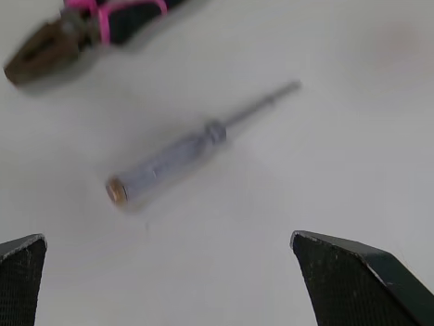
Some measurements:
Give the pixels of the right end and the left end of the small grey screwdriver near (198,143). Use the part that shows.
(299,80) and (110,198)

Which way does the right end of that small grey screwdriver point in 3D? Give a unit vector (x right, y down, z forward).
x=0.70, y=-0.46, z=0.55

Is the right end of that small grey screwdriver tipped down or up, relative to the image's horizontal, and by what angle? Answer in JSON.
{"direction": "up", "degrees": 32}

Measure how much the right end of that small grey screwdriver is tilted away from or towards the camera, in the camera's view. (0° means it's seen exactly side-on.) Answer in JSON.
{"direction": "away", "degrees": 36}

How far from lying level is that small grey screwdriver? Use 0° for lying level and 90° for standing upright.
5°

